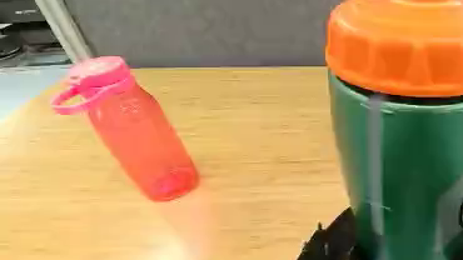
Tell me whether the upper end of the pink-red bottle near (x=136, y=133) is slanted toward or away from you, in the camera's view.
toward

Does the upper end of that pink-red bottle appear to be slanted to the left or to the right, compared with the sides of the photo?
left

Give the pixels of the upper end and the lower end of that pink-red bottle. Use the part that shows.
(x=86, y=60) and (x=181, y=195)

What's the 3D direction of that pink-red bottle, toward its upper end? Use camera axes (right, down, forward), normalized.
x=-0.31, y=-0.81, z=-0.49

